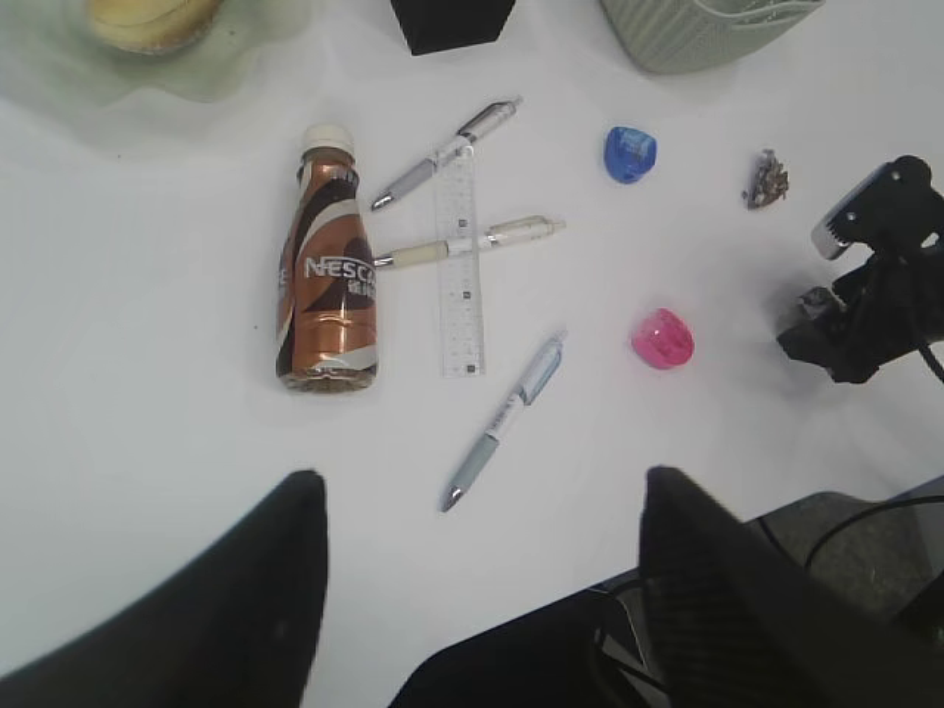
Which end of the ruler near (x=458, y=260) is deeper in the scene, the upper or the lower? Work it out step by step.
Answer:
Ends: lower (x=464, y=377); upper (x=453, y=139)
Axis, upper to lower (right, down, forward): x=0.05, y=0.99, z=-0.16
Result: the upper end
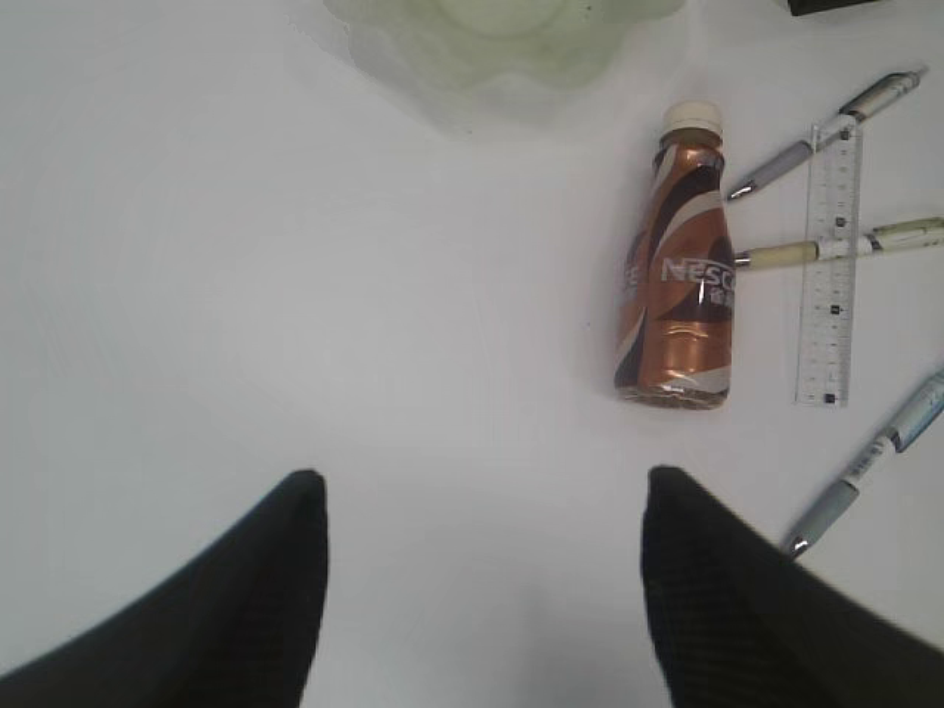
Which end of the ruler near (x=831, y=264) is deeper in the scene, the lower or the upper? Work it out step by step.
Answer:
Ends: lower (x=823, y=406); upper (x=840, y=116)
Axis, upper to lower (right, down, forward): x=-0.14, y=0.98, z=-0.13
Result: the upper end
